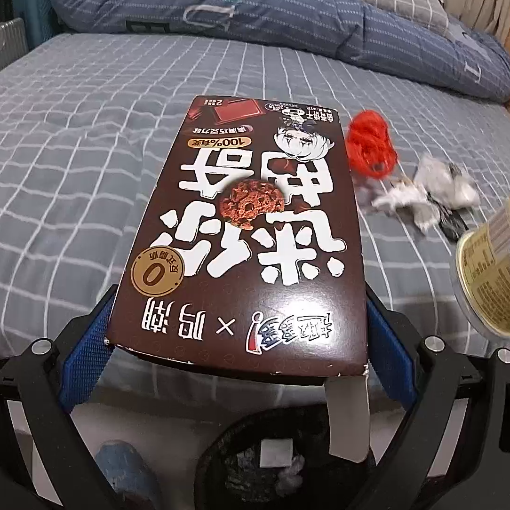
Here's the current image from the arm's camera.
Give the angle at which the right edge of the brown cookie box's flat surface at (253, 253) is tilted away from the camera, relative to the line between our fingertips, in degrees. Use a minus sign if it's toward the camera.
-2

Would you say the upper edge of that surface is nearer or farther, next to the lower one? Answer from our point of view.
farther

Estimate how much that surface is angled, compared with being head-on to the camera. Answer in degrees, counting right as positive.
2

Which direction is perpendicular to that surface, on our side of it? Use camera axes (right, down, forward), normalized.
(0.04, -0.48, -0.88)

